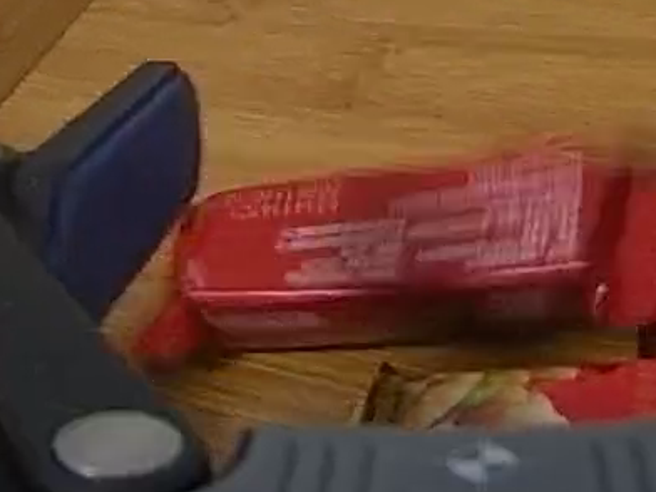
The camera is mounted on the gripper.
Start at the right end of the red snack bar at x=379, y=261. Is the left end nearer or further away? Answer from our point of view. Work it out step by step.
Ends: left x=127, y=289; right x=629, y=221
Axis, right to left (right, down, forward): [-0.93, 0.13, 0.35]
Result: Further away.

